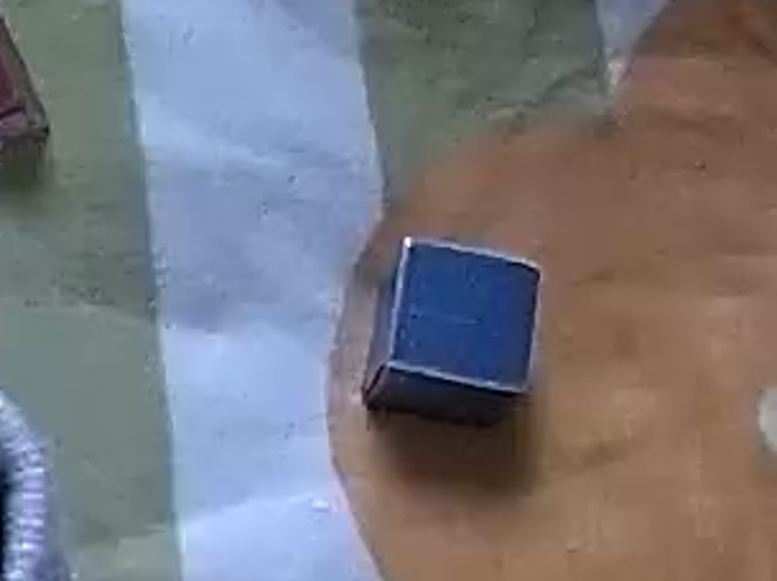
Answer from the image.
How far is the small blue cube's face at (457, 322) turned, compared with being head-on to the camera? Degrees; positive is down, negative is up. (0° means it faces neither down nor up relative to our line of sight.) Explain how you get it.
Normal (right, down, forward): (0.17, -0.33, -0.93)
Result: -19
